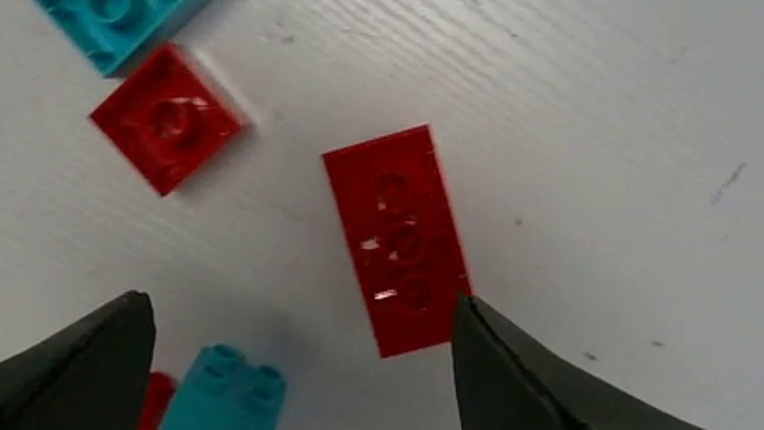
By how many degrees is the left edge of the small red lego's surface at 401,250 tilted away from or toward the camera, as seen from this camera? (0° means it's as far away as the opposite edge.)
0°
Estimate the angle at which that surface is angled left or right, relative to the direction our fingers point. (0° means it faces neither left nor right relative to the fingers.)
Left by 6°
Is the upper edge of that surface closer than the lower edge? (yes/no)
Yes
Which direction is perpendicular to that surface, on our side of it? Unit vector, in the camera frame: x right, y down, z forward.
[-0.02, 0.18, -0.98]
